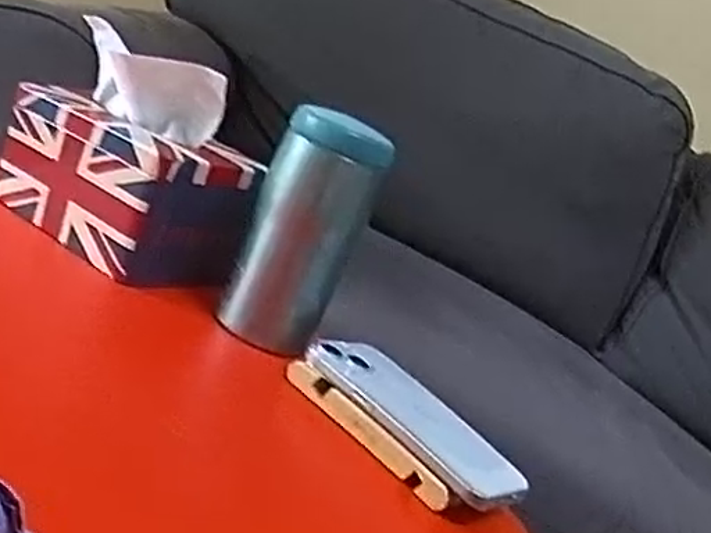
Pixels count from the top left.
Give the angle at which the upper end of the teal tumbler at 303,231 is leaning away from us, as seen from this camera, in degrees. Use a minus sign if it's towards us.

-13

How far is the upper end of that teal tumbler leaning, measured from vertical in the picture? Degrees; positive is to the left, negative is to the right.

-22

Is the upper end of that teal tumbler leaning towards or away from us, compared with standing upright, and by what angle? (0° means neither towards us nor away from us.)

0 degrees

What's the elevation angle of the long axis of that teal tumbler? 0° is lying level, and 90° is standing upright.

88 degrees

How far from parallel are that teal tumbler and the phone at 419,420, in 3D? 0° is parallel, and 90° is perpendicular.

89 degrees

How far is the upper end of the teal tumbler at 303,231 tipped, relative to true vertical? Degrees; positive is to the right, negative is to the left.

-2

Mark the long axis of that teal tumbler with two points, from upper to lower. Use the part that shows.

348,115 and 256,347

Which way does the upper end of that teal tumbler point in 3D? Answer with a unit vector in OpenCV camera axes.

[0.41, -0.88, -0.24]

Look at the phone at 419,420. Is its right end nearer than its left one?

yes

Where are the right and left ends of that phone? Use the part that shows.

516,507 and 317,338

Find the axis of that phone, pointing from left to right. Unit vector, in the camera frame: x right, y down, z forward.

[0.73, 0.49, -0.48]

